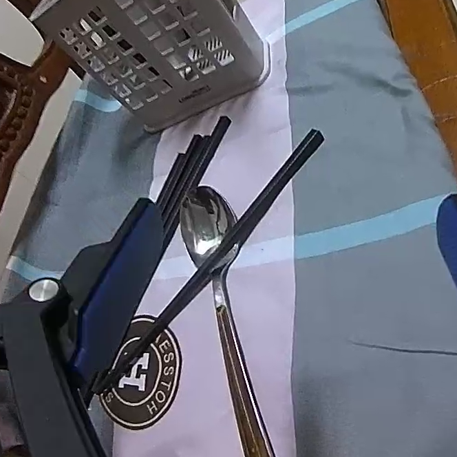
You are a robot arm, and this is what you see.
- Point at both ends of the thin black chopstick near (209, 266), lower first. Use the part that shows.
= (98, 395) and (319, 131)
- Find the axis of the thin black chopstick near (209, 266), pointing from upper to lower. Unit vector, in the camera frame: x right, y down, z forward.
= [-0.63, 0.77, 0.07]
